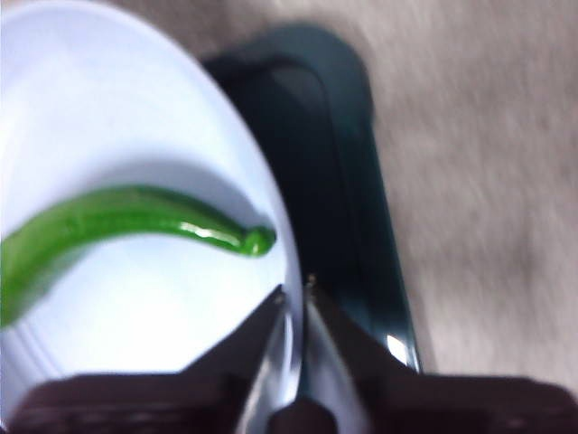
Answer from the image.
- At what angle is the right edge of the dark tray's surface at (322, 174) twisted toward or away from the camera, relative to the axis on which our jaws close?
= Toward by 25°.
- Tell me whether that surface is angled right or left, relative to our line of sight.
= Left.
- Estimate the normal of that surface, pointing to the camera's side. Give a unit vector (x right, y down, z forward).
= (-0.44, 0.15, -0.89)
